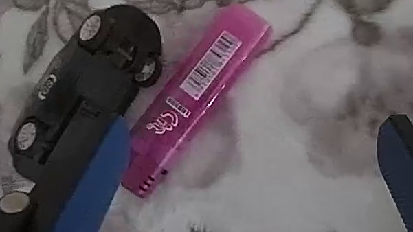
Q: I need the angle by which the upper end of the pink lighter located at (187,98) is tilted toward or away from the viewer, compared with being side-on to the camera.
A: 0 degrees
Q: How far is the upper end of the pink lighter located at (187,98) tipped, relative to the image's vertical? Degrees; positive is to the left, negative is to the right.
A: -35
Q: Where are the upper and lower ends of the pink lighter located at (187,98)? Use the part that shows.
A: (250,9) and (124,187)
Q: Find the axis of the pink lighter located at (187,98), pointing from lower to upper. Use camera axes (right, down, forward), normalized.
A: x=0.57, y=-0.82, z=-0.01
